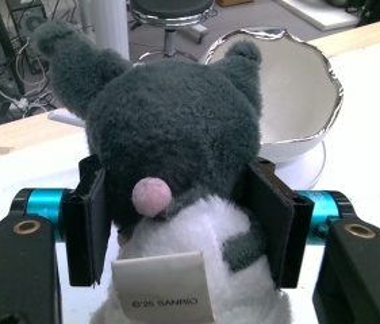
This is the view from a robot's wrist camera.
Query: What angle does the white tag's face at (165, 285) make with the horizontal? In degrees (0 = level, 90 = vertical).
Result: 52 degrees
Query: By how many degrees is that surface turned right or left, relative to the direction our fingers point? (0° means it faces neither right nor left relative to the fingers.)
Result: 5 degrees left
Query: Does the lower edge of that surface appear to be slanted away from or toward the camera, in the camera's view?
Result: away
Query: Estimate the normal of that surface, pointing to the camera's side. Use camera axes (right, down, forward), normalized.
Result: x=0.06, y=0.18, z=-0.98
